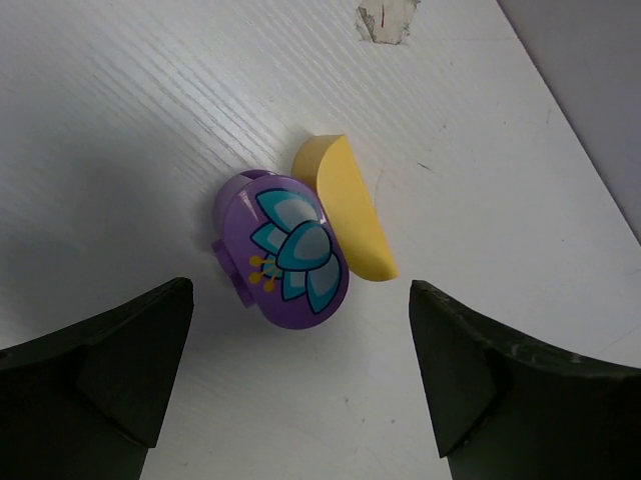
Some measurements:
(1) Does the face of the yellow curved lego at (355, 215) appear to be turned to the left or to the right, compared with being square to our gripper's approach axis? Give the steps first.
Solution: Normal (right, down, forward): [0.39, 0.18, -0.91]
Fingers: [0.00, -0.77, 0.64]
Result: Right
